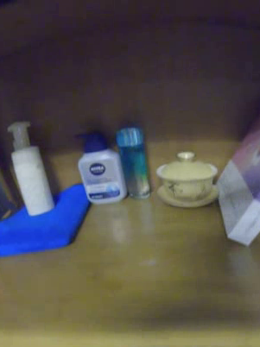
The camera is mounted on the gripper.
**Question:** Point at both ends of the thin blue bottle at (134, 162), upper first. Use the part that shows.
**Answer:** (128, 126) and (140, 198)

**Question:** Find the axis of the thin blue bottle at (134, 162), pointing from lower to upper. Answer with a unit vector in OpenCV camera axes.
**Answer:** x=-0.15, y=-0.87, z=-0.46

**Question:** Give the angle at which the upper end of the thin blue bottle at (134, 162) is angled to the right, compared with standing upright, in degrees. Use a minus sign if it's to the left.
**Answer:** 0

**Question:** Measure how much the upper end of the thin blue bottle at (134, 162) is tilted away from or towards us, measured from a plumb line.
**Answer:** Towards by 6 degrees.

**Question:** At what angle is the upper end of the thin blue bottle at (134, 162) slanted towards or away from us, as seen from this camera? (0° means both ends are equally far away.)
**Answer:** Towards by 26 degrees.

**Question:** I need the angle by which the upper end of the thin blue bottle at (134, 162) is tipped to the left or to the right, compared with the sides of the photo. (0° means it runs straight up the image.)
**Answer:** Left by 10 degrees.

